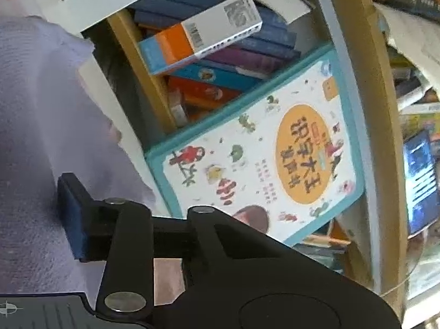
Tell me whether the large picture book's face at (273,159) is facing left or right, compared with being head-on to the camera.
Right
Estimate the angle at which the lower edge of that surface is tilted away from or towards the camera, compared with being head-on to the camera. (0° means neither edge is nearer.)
Away by 23 deg
